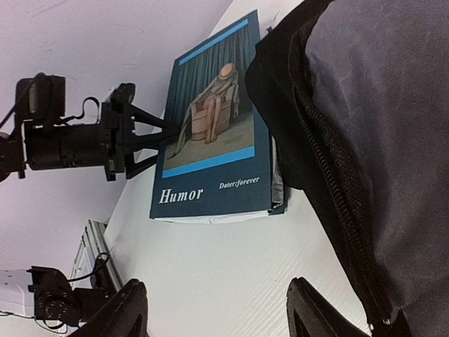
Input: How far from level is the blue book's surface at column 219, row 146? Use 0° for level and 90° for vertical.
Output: 2 degrees
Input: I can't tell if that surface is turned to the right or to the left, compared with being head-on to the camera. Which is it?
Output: left
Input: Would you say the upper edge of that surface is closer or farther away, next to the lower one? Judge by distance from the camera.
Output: farther away
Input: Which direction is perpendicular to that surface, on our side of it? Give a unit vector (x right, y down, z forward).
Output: x=-0.61, y=-0.28, z=-0.74
